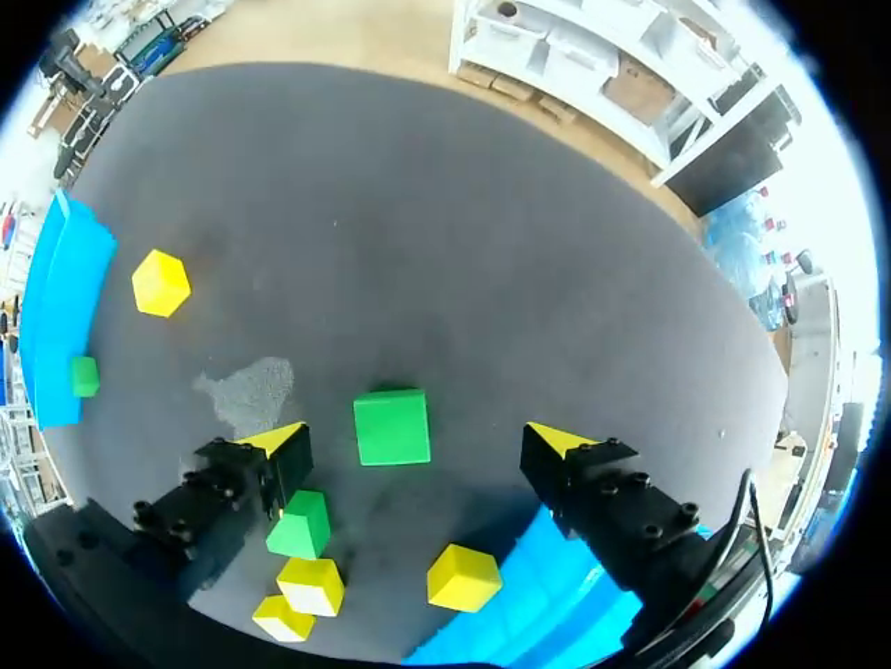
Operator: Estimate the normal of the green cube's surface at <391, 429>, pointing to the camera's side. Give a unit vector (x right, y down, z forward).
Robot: [0.08, -0.06, -0.99]
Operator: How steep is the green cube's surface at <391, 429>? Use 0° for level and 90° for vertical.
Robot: 1°
